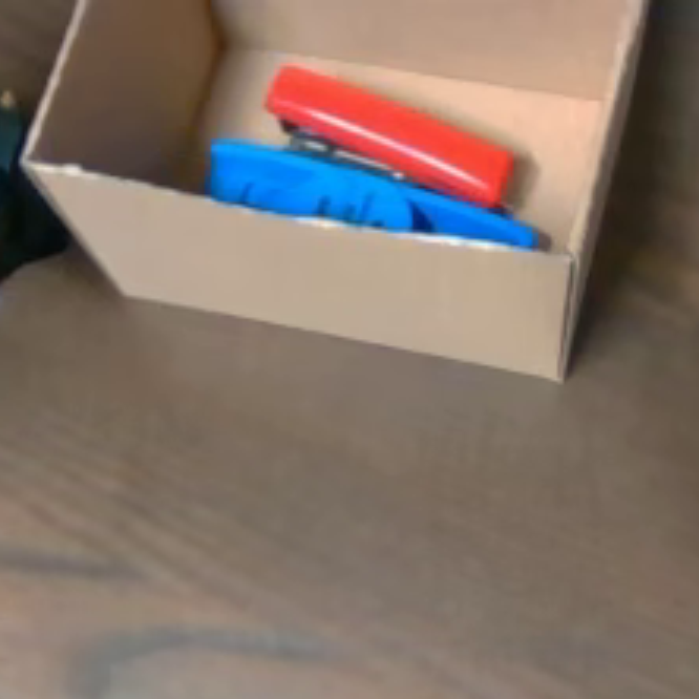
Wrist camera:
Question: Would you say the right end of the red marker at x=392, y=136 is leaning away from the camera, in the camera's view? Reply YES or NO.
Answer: NO

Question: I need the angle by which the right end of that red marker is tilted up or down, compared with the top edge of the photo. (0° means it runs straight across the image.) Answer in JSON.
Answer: {"direction": "down", "degrees": 23}

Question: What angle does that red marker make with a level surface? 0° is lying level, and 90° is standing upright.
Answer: 6 deg

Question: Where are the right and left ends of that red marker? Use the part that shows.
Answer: x=509, y=186 and x=271, y=85

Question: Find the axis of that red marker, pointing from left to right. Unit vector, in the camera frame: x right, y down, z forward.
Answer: x=0.90, y=0.39, z=-0.20

